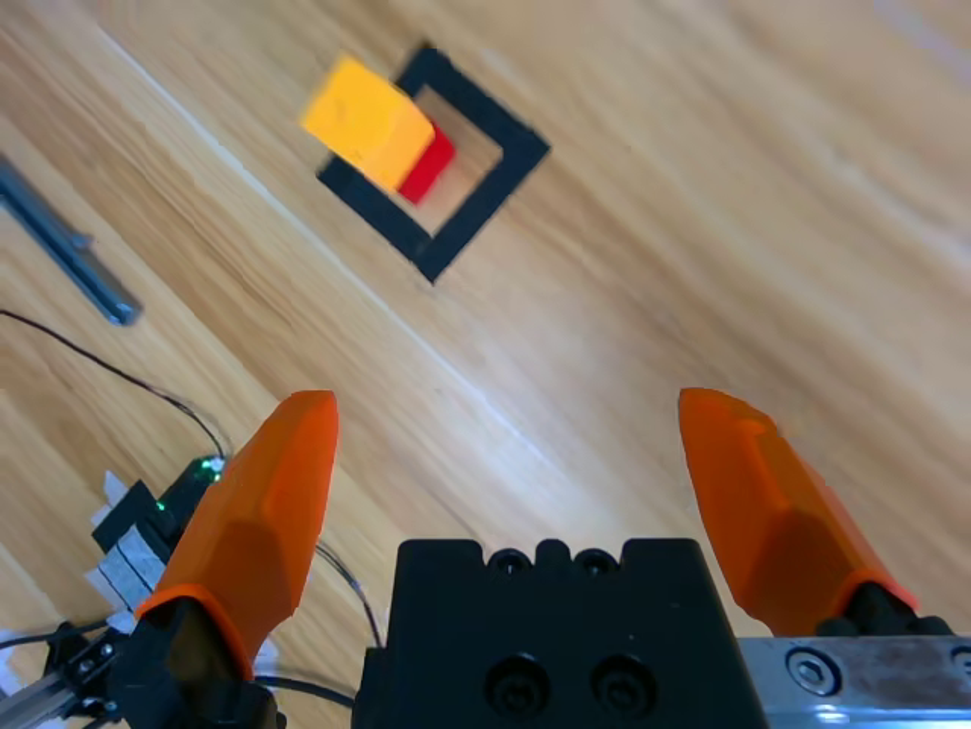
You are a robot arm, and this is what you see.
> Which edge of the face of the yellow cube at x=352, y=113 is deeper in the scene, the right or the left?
The left edge
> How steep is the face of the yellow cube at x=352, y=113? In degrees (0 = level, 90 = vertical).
5 degrees
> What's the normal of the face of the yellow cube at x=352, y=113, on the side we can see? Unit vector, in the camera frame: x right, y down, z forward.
[-0.29, -0.02, -0.96]
